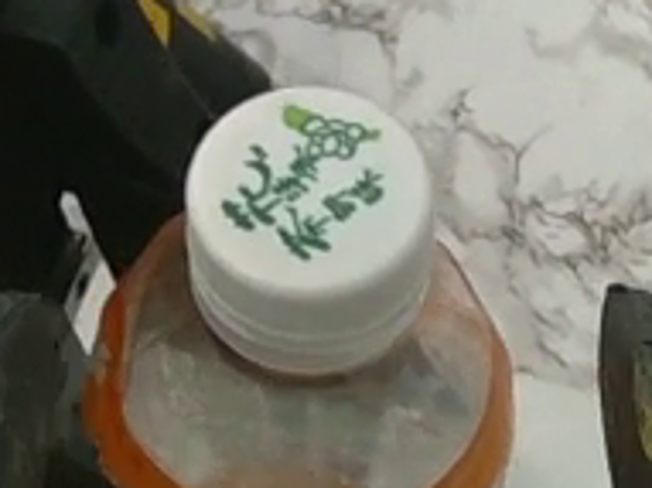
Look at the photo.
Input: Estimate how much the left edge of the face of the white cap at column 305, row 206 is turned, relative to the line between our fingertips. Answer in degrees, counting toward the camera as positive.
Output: 2
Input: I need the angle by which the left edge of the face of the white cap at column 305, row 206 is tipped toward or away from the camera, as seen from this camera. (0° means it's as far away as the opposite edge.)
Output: 1 deg away
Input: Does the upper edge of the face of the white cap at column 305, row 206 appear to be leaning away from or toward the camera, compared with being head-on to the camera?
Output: away
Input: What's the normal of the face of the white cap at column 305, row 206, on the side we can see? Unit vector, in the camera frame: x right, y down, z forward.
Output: x=-0.01, y=-0.35, z=-0.94
